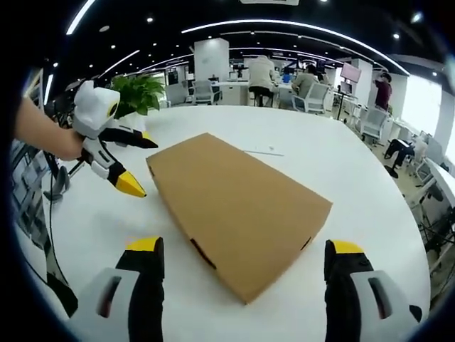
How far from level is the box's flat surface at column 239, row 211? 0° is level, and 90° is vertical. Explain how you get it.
Normal (right, down, forward): x=-0.05, y=-0.80, z=-0.59
Up: x=-0.05, y=-0.79, z=-0.61
Result: 1°
